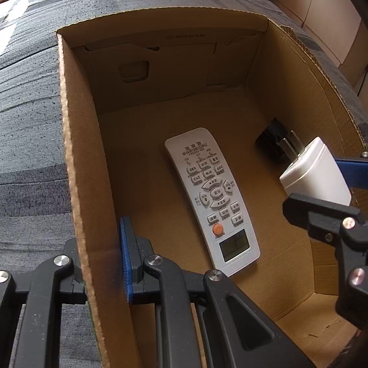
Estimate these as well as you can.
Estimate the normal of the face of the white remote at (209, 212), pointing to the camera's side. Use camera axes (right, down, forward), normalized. [0.24, -0.21, -0.95]
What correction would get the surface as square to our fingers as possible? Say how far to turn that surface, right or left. turn it 10° right
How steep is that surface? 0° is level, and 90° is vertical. 6°
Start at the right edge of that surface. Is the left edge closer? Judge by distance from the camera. yes
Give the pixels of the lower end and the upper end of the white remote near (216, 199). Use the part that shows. (240, 270) and (184, 130)
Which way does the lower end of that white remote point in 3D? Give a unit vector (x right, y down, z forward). [0.41, 0.91, -0.10]
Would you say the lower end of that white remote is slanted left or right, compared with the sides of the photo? right
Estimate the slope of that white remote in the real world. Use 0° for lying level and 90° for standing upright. 6°
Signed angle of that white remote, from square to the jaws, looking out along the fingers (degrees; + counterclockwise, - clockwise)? 23
